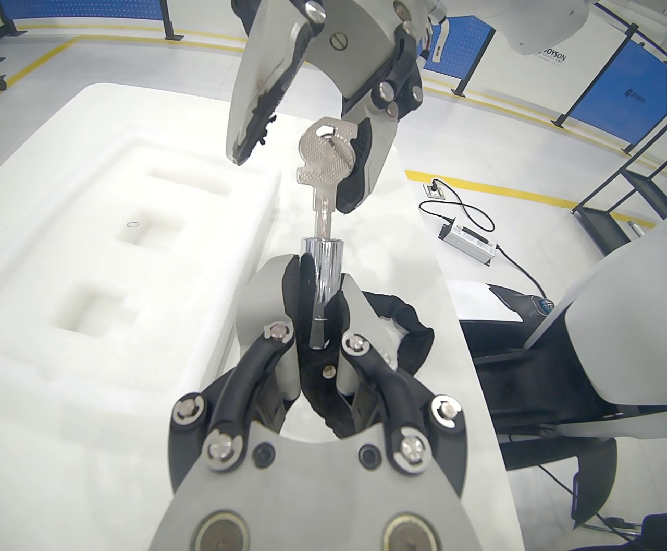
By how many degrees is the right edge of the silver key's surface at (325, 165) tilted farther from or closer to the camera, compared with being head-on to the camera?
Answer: farther from the camera by 10 degrees
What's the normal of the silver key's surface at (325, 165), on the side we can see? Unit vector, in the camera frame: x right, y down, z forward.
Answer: [0.20, 0.19, -0.96]
